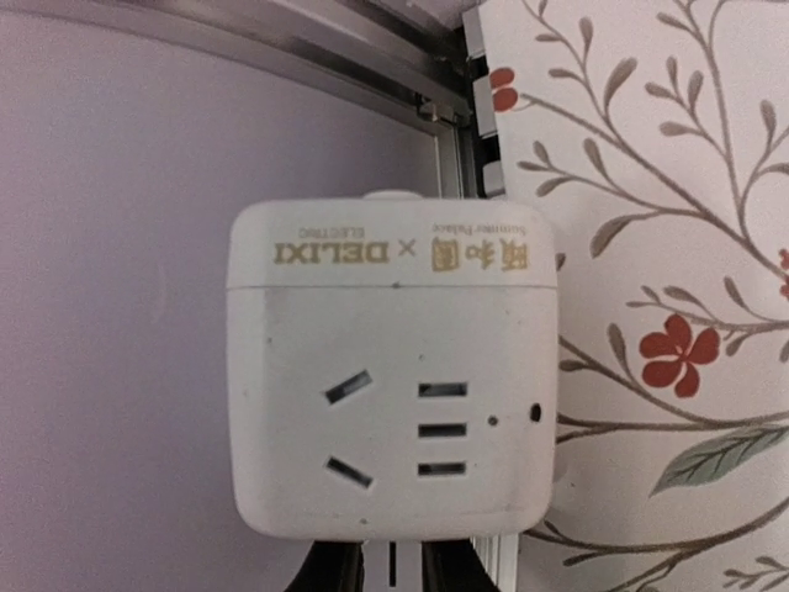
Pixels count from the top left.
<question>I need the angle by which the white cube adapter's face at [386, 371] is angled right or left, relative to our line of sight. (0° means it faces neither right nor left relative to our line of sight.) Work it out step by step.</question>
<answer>Normal (right, down, forward): (0.01, -0.04, -1.00)
Result: 0 degrees</answer>
